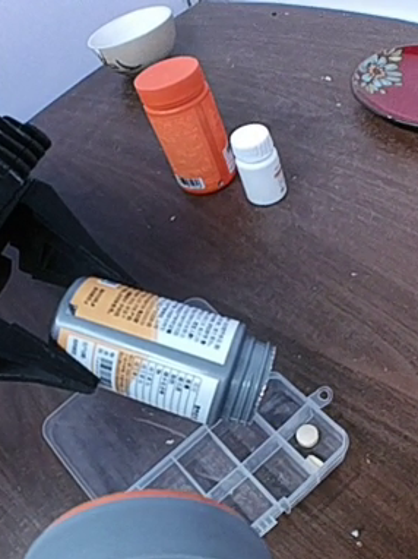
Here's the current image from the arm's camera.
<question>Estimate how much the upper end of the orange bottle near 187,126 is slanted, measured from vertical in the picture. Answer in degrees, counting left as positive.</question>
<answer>22</answer>
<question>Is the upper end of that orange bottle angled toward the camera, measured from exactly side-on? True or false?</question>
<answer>true</answer>
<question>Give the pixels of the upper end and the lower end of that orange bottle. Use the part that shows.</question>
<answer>160,60 and 214,192</answer>
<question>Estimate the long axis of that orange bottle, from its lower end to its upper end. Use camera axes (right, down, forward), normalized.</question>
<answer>x=-0.28, y=-0.64, z=-0.71</answer>
